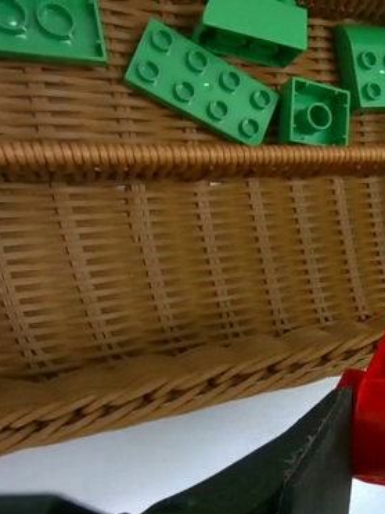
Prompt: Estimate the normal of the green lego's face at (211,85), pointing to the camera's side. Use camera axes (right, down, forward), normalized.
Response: x=0.13, y=0.02, z=-0.99

